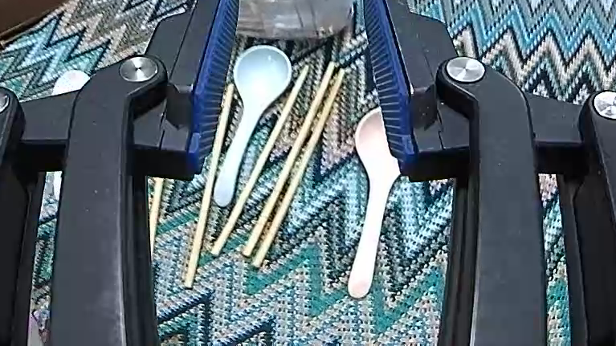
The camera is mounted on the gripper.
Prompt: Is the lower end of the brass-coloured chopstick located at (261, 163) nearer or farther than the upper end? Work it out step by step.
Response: Ends: lower (213, 255); upper (306, 67)
Axis, upper to lower (right, down, forward): (-0.32, 0.85, -0.43)
Result: nearer

